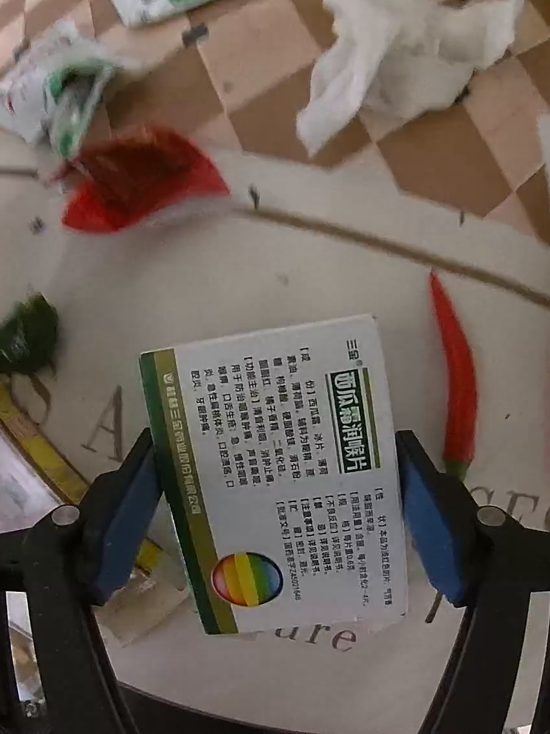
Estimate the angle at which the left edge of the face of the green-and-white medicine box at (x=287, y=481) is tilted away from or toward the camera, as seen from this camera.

away from the camera by 2°

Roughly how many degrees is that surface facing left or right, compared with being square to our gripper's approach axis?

left by 4°

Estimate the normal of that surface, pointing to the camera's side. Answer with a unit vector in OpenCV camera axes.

x=-0.07, y=0.00, z=-1.00

